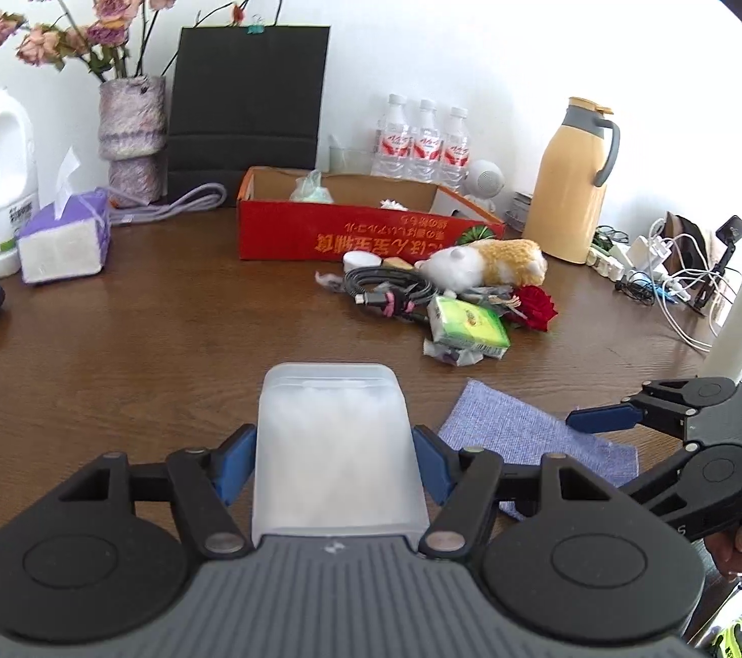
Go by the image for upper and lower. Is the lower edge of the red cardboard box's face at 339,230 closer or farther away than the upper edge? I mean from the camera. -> farther away
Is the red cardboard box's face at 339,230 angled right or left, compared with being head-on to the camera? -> right
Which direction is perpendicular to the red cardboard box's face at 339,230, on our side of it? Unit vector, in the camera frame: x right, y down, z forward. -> [0.23, 0.57, -0.79]
